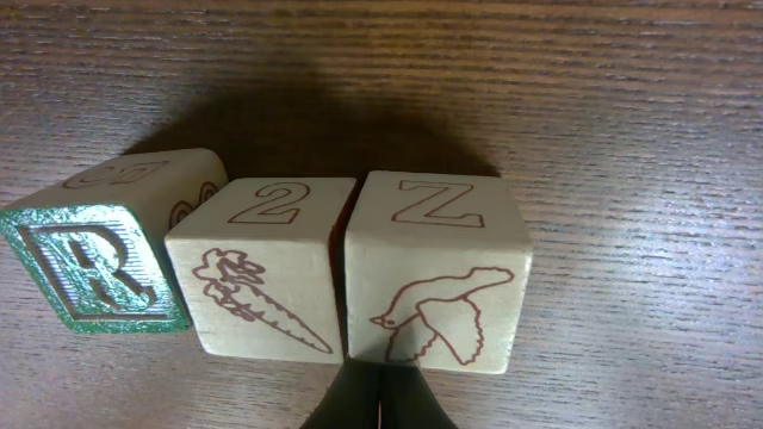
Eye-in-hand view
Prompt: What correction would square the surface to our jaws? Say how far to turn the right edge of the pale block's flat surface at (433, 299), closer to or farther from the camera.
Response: Turn it 6° farther from the camera

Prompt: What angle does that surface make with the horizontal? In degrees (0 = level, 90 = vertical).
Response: 1°

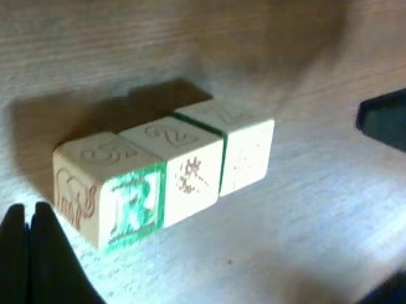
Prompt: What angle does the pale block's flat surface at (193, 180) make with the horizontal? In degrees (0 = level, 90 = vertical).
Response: 1°

